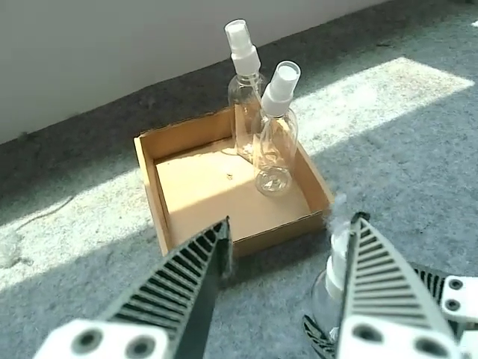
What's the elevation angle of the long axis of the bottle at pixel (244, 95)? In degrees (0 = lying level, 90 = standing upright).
84°

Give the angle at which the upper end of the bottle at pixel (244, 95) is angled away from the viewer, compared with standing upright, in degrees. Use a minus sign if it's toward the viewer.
4

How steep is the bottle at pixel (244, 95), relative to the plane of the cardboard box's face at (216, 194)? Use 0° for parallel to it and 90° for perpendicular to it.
84°

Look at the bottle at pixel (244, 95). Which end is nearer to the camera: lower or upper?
upper

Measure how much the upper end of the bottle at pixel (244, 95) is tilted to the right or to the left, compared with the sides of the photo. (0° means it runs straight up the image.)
right by 1°

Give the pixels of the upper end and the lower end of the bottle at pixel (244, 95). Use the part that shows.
(246, 19) and (243, 162)

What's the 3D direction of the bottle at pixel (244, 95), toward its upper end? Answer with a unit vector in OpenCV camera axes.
x=0.00, y=-0.62, z=-0.78

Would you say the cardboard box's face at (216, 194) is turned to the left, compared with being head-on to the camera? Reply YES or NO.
YES

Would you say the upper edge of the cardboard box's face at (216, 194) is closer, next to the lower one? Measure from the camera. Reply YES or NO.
NO

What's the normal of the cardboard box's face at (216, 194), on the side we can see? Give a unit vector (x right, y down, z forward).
x=-0.07, y=-0.56, z=-0.83

